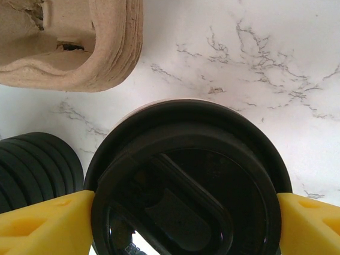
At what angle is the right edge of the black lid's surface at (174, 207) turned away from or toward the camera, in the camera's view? 3° toward the camera.
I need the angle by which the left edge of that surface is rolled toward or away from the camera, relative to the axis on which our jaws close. 0°.
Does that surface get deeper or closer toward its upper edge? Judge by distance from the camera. Closer.
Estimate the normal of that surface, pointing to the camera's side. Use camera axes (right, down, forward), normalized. (-0.06, 0.17, -0.98)
